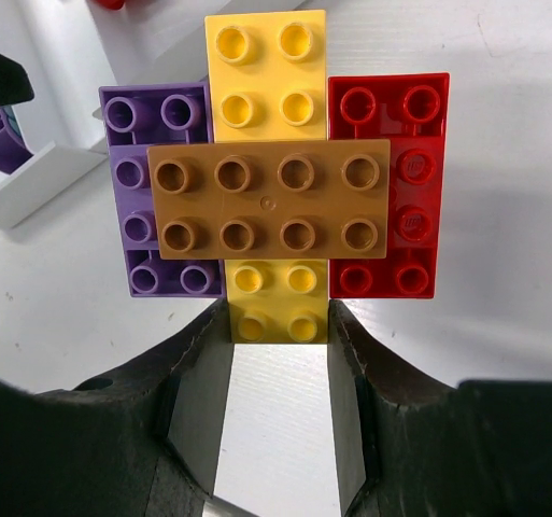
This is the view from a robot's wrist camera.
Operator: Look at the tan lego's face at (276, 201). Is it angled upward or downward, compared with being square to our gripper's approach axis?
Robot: up
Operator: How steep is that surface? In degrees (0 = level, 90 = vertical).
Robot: 20 degrees
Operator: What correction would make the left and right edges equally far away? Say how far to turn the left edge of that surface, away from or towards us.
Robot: turn it 7 degrees towards us
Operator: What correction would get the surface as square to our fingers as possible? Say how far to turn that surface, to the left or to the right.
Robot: turn it 5 degrees right
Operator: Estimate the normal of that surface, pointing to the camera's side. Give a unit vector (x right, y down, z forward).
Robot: x=-0.13, y=0.27, z=-0.96
